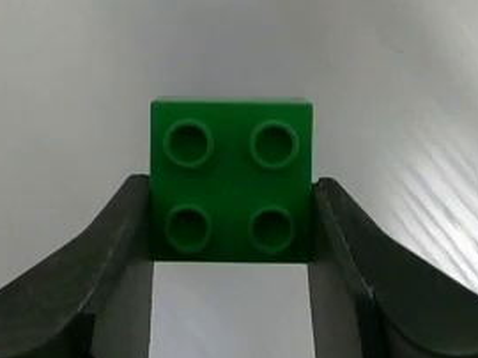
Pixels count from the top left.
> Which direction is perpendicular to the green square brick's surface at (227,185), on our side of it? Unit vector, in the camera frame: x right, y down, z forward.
x=-0.04, y=0.10, z=-0.99
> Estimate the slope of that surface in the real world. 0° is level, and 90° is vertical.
9 degrees
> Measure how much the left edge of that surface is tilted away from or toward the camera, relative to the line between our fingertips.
2 degrees away
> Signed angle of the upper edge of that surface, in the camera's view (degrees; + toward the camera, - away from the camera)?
6
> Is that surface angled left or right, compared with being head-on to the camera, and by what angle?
3 degrees left
